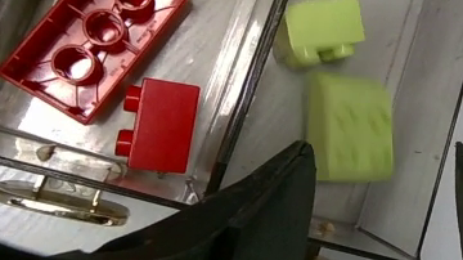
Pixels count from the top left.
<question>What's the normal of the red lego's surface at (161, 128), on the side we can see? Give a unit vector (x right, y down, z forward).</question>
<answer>(0.15, -0.01, -0.99)</answer>
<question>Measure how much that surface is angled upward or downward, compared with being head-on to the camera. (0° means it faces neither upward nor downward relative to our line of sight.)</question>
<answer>1° upward</answer>
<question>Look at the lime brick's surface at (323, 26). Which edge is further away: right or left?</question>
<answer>The right edge</answer>
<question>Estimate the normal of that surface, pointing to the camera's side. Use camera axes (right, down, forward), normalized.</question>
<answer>(0.16, 0.08, -0.98)</answer>
